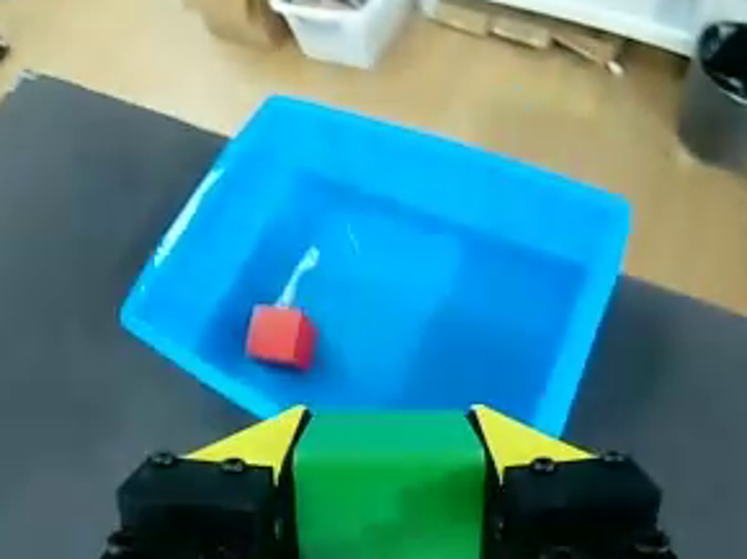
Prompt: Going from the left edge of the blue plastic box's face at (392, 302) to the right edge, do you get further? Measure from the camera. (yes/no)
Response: No

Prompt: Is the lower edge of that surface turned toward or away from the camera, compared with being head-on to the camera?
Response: Toward

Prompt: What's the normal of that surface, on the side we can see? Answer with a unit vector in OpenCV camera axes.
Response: x=-0.19, y=-0.39, z=-0.90

